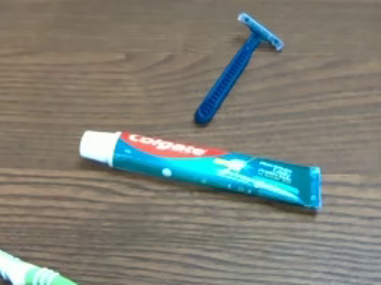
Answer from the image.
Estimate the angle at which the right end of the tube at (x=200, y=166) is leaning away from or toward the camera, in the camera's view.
6 deg toward the camera
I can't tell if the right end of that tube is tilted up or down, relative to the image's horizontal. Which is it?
Down
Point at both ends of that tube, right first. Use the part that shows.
(x=323, y=189) and (x=80, y=142)
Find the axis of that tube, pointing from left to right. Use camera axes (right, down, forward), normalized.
x=0.98, y=0.18, z=-0.12
